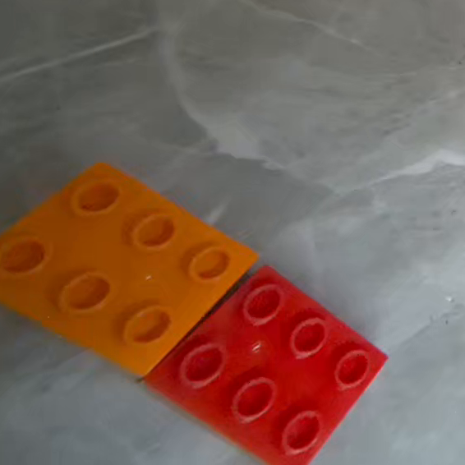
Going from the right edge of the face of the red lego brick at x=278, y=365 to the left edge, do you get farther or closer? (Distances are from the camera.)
Closer.

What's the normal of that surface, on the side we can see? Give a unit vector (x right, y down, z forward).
(0.12, -0.17, -0.98)

